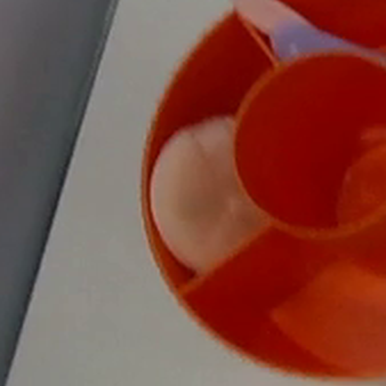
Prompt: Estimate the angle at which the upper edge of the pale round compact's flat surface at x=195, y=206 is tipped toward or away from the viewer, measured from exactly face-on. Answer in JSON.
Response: {"direction": "away", "degrees": 9}

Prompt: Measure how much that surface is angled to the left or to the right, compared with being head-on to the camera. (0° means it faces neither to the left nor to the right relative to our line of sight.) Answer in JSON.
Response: {"direction": "left", "degrees": 12}

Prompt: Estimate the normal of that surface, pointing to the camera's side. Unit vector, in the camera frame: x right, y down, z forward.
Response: [-0.21, -0.16, -0.96]

